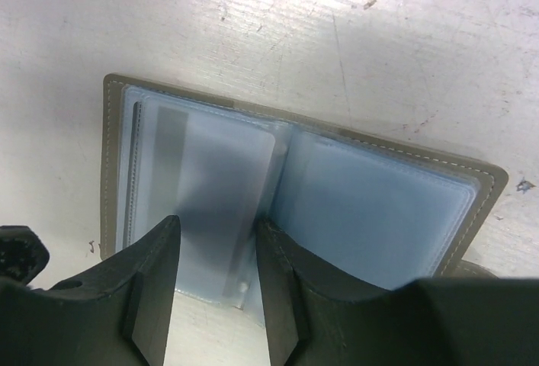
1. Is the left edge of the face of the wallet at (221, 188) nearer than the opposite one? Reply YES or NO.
NO
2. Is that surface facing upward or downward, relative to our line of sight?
Down.
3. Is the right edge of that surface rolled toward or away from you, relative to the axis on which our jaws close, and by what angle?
Toward by 21 deg.
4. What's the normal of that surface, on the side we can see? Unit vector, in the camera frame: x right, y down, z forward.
x=-0.23, y=0.36, z=-0.90
